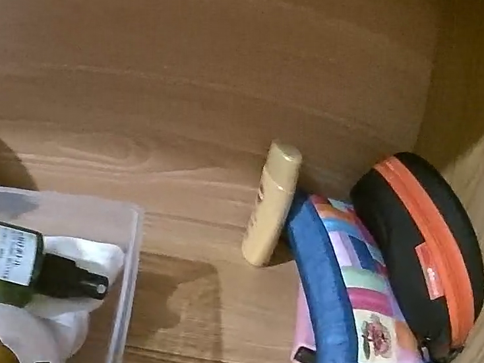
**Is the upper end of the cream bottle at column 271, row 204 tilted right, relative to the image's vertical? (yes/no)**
yes

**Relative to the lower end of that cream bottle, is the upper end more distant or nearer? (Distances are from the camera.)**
nearer

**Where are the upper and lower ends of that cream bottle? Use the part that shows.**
column 287, row 144 and column 251, row 264

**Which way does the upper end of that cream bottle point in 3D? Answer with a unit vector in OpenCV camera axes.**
[0.24, -0.87, -0.42]

